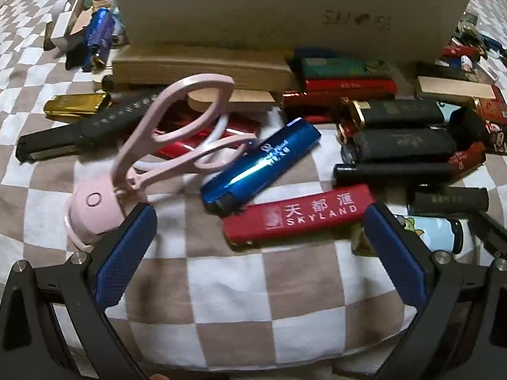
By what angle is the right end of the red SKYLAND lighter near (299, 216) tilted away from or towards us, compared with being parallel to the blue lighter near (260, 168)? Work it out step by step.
Ends: right (374, 196); left (222, 231)
Axis, left to right (right, down, forward): [0.98, -0.19, -0.01]
Other ends: right (313, 124); left (206, 210)
Other axis, left to right: [0.74, -0.62, 0.26]
Result: Towards by 10°.
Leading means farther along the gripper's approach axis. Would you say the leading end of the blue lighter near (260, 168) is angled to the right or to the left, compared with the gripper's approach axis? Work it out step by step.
Ends: right (313, 124); left (206, 210)
Axis, left to right (right, down, forward): [0.74, -0.62, 0.26]
Fingers: [0.01, -0.47, 0.88]
Result: Right.
